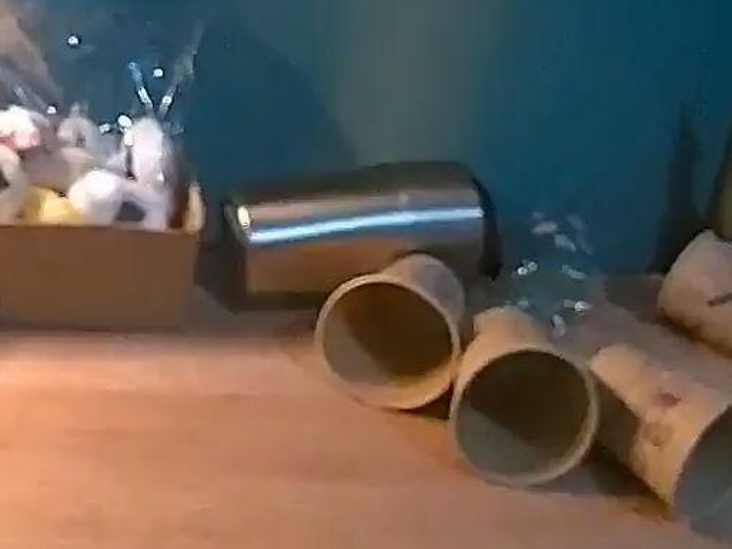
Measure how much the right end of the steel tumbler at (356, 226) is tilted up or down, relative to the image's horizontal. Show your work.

Ends: right (492, 195); left (220, 259)
Result: up by 13 degrees

